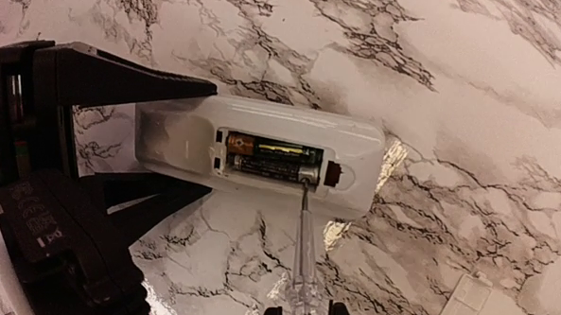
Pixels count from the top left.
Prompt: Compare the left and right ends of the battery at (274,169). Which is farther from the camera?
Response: The left end.

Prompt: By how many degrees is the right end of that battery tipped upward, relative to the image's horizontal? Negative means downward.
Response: -9

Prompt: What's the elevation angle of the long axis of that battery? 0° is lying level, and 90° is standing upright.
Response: 3°.

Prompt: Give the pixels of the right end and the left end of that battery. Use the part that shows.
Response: (319,176) and (229,161)

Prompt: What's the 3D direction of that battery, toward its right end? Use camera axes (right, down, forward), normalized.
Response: (0.97, 0.15, -0.18)

